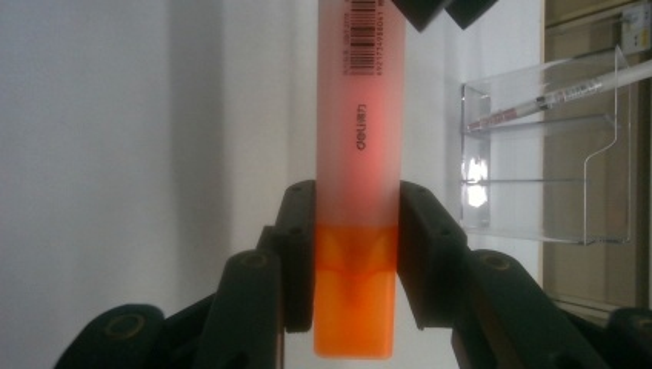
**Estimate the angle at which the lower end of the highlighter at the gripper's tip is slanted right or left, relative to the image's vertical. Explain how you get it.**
Ends: lower (348, 359); upper (367, 0)
Result: 3 degrees left

